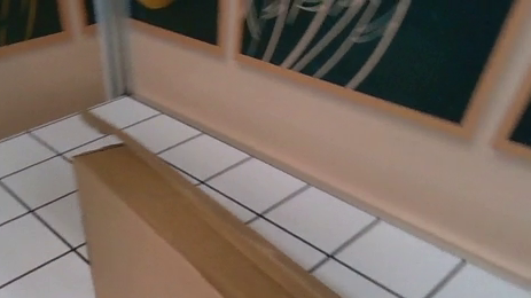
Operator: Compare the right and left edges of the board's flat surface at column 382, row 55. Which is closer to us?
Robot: right
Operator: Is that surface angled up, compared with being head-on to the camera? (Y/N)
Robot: N
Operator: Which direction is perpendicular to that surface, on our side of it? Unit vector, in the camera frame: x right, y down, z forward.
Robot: x=-0.64, y=0.28, z=-0.72
